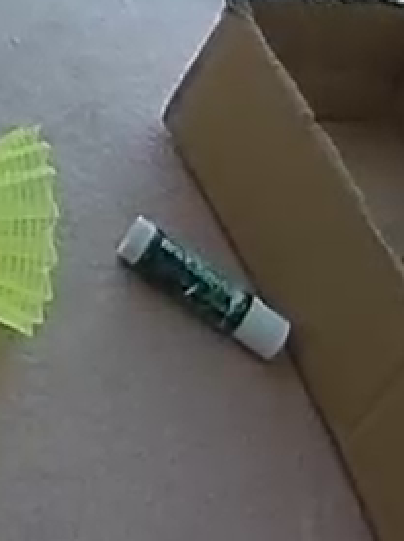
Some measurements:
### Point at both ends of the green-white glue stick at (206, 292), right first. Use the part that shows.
(287, 350) and (124, 236)

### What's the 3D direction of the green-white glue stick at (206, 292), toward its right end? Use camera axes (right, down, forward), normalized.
[0.83, 0.53, 0.19]

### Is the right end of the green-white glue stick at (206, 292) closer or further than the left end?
Further

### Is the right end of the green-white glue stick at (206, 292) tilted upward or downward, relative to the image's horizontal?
Down

